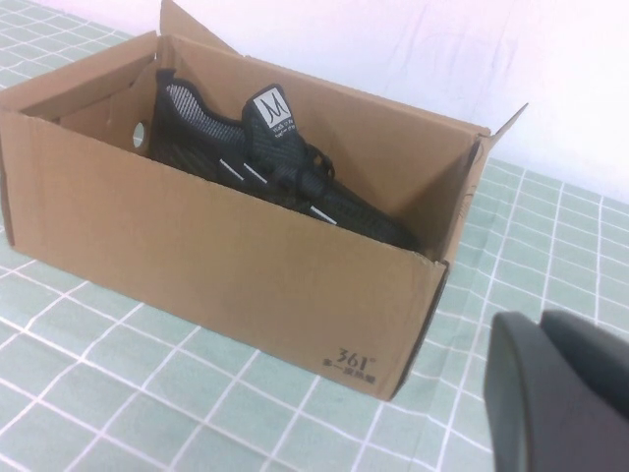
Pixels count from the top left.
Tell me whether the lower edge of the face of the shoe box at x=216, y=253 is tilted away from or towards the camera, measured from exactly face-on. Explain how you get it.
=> Normal (right, down, forward): x=-0.36, y=0.52, z=-0.77
Result: away
